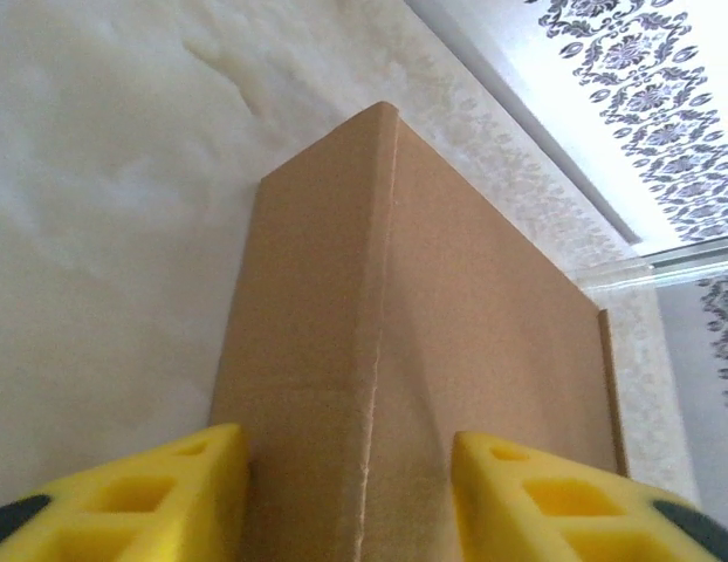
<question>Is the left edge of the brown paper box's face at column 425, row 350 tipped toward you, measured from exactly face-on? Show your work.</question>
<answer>Normal (right, down, forward): (0.75, -0.22, -0.63)
Result: yes</answer>
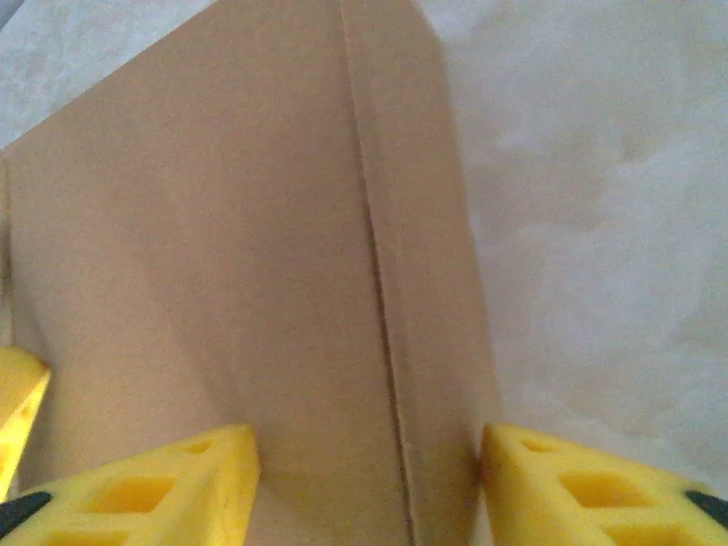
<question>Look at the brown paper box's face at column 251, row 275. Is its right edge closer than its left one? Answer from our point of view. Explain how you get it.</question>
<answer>Normal (right, down, forward): (-0.50, -0.03, -0.87)
Result: yes</answer>
